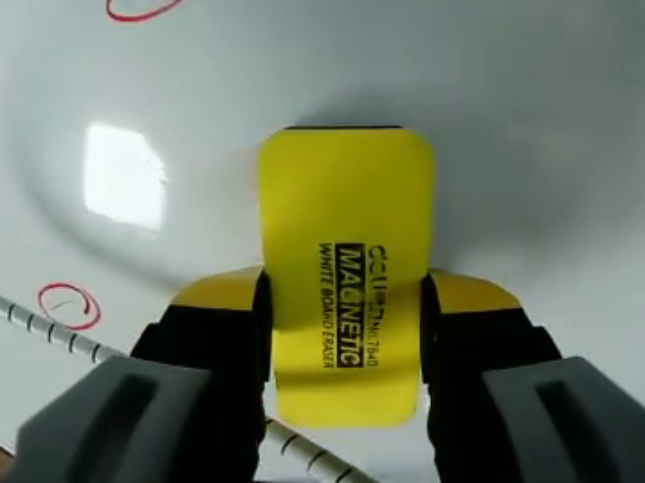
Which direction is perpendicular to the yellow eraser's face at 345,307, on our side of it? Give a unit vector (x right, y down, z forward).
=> (-0.07, 0.30, -0.95)
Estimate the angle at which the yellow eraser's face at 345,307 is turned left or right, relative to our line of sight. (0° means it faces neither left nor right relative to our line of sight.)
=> 1° left.
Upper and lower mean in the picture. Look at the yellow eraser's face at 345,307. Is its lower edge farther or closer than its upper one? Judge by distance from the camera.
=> Farther.
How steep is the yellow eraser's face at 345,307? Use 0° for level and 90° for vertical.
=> 6°.
